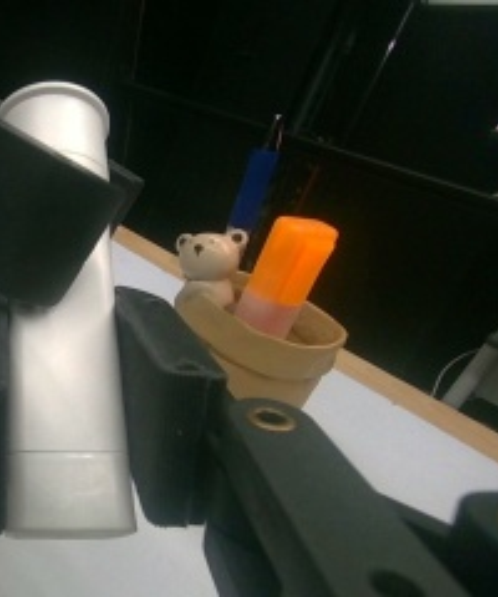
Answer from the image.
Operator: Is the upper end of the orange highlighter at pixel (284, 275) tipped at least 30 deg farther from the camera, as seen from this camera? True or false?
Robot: false
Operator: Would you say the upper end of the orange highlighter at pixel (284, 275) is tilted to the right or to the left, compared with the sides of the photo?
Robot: right
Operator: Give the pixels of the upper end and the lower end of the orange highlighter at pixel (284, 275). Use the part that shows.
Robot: (311, 219) and (258, 329)
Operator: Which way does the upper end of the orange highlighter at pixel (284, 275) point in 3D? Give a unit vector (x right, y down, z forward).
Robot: x=0.35, y=-0.86, z=-0.38
